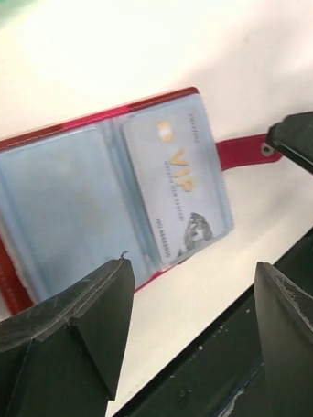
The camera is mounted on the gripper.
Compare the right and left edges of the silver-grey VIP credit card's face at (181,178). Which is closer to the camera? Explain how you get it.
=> Normal (right, down, forward): (0.62, 0.01, -0.78)
Result: Left
